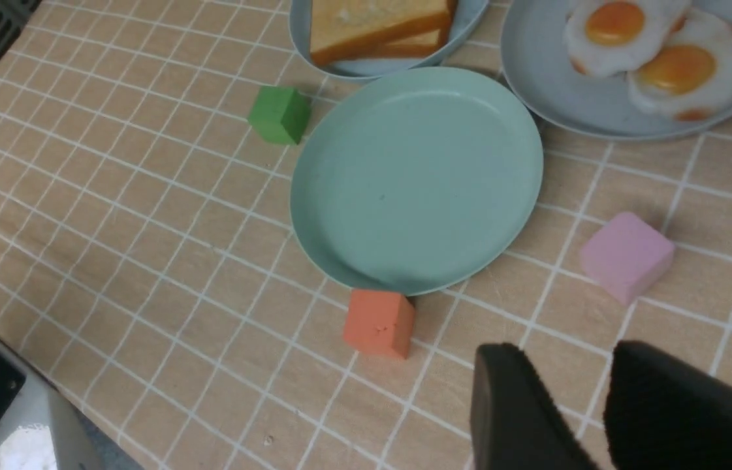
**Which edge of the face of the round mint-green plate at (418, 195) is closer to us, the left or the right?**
The right edge.

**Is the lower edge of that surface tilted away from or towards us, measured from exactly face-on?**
Towards us.

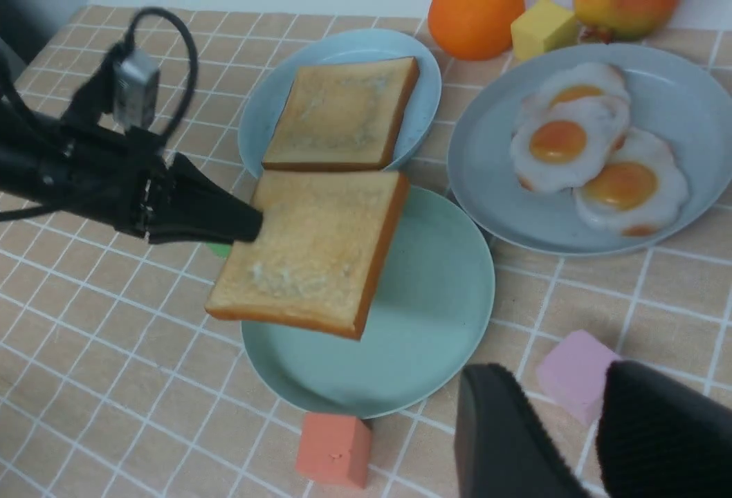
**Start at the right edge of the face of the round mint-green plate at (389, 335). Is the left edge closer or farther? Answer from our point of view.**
Farther.

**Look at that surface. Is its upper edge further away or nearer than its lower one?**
Further away.

